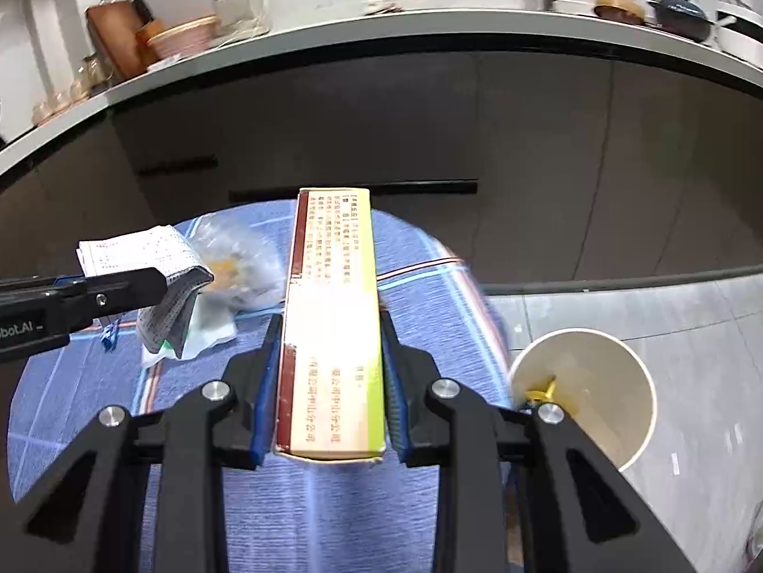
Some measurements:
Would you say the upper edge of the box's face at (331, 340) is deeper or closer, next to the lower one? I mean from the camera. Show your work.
Normal (right, down, forward): (0.05, -0.55, -0.84)
Result: Deeper
